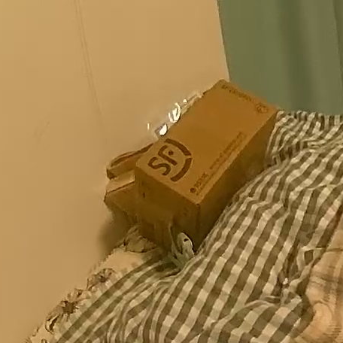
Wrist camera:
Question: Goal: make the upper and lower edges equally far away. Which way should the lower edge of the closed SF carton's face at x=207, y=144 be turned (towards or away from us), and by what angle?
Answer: Turn it away from us by 41 degrees

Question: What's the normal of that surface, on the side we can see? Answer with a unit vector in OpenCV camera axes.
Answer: x=0.02, y=-0.62, z=-0.79

